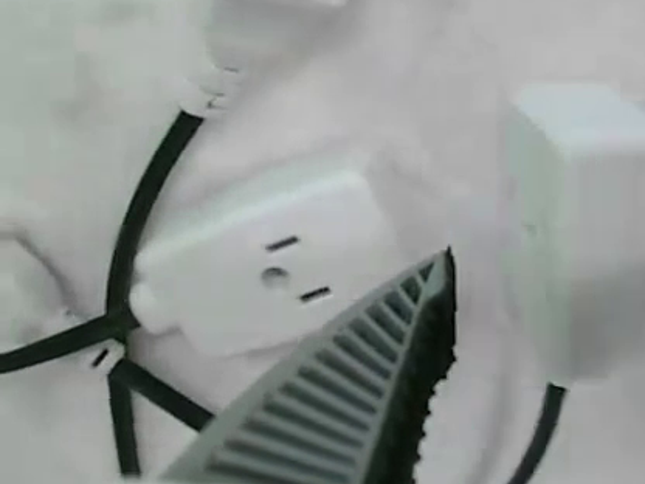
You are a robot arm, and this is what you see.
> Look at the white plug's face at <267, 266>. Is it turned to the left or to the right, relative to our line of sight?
left
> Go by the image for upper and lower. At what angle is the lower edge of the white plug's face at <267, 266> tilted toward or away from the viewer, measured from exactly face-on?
37 deg away
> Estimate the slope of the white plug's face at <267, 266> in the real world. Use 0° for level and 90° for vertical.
3 deg
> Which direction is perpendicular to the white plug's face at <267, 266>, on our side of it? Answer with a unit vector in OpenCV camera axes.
[-0.14, 0.57, -0.81]
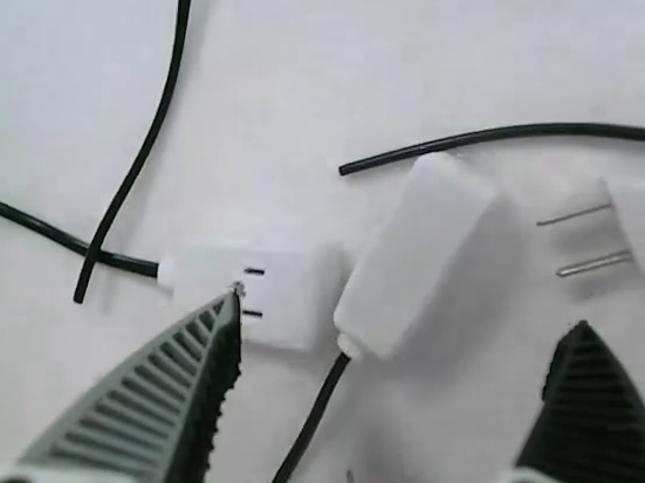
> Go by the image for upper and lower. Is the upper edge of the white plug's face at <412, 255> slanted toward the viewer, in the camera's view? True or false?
true
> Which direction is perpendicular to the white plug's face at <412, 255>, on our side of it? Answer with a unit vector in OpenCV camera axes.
[-0.22, 0.17, -0.96]
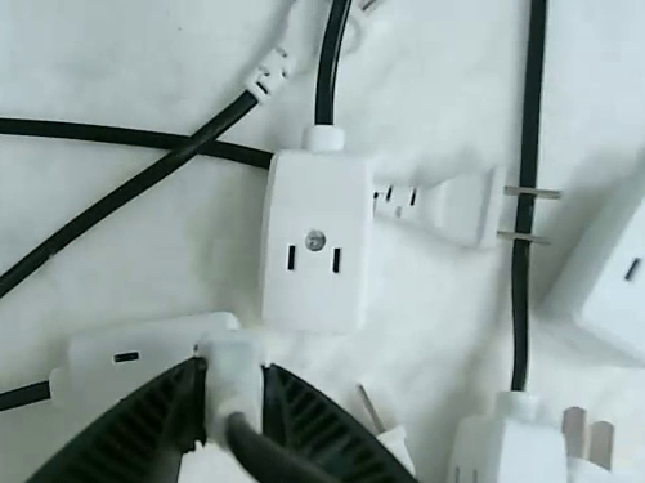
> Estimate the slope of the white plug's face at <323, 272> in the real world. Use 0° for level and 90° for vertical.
6 deg
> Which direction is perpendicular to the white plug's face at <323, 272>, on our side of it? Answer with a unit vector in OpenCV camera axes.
[0.02, -0.11, -0.99]
